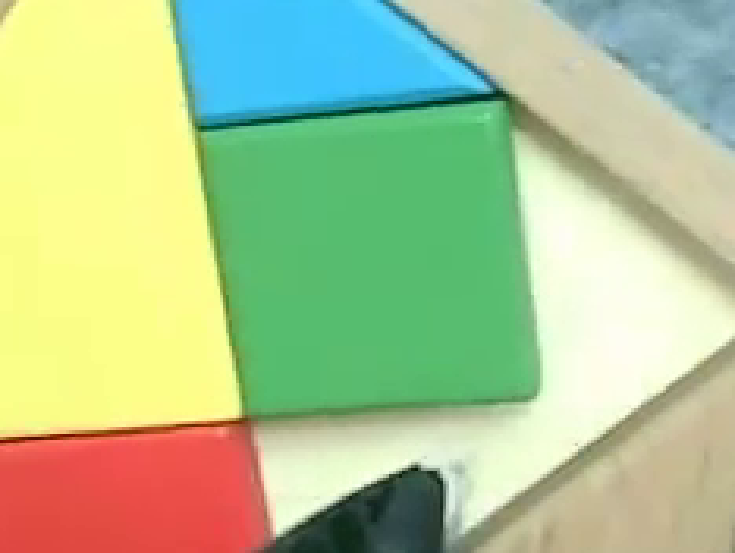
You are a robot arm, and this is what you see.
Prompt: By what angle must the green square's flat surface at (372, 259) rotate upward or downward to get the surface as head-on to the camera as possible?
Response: Turn it upward by 13°.

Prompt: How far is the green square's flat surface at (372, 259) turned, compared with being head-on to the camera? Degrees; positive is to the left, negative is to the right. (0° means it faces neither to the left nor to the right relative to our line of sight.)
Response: 13

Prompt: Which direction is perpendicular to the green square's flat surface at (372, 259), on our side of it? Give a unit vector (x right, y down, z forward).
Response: [-0.22, 0.23, -0.95]

